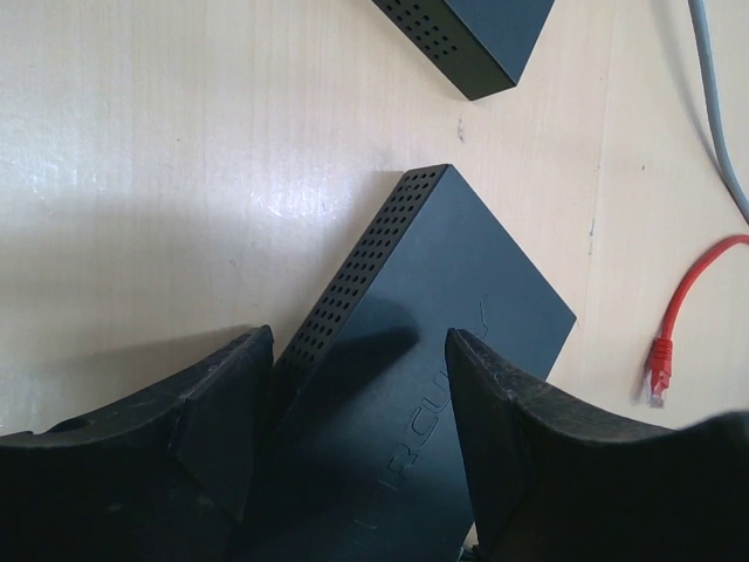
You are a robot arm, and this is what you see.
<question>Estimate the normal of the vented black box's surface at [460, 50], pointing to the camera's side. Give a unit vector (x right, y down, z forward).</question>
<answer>(-0.41, 0.89, -0.19)</answer>
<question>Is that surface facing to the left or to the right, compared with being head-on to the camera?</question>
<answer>Left</answer>
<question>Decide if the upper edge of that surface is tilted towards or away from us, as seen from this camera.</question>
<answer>Towards</answer>
